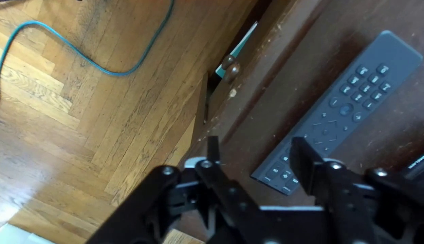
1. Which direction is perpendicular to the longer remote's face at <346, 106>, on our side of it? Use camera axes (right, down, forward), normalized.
[-0.05, 0.40, -0.91]
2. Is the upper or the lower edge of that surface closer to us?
The upper edge
